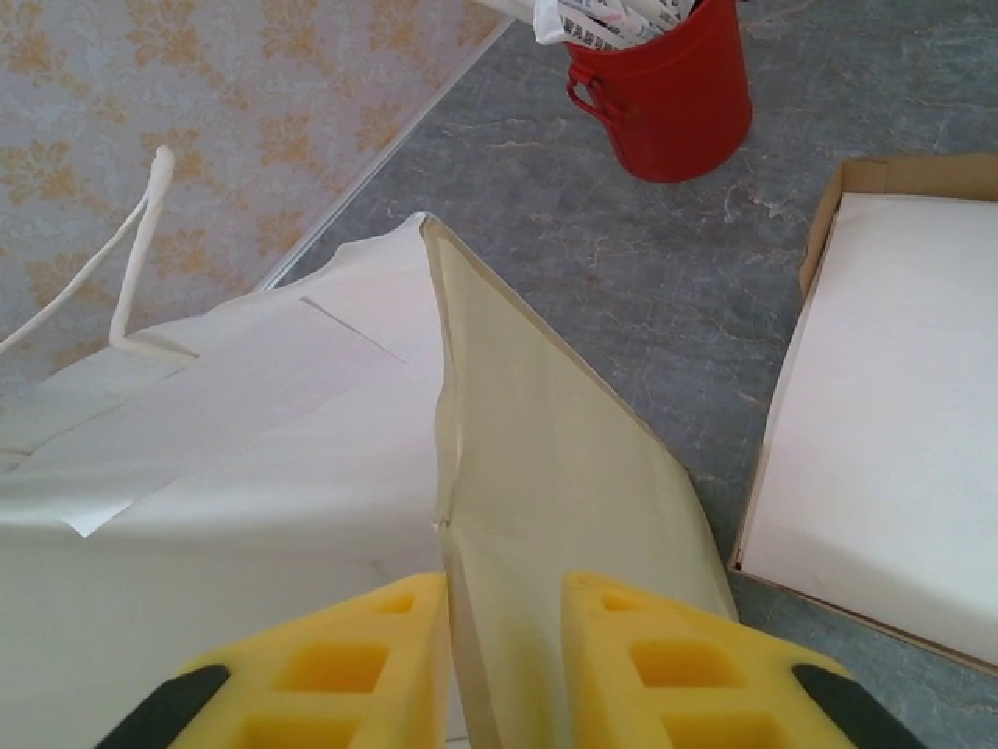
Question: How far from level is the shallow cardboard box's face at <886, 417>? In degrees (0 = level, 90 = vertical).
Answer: 2°.

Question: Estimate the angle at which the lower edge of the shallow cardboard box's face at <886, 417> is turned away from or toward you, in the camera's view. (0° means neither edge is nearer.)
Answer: 15° toward.

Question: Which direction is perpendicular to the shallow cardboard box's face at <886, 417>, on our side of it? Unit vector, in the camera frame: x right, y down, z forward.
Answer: [-0.41, -0.32, -0.86]

